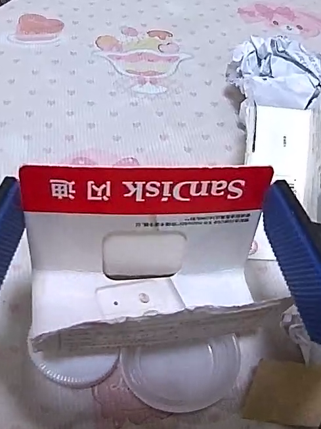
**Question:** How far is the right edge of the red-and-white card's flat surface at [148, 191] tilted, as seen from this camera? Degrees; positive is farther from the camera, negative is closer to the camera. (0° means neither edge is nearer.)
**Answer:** 6

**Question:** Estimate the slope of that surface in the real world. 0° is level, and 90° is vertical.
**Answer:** 68 deg.

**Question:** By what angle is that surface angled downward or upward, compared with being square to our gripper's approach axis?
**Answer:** 4 deg downward.

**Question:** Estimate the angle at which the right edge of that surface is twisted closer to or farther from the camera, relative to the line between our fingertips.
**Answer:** 4 deg farther from the camera.

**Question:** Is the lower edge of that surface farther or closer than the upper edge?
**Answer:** Farther.

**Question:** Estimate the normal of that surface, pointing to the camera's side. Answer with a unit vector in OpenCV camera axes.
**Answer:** [0.11, 0.62, -0.77]

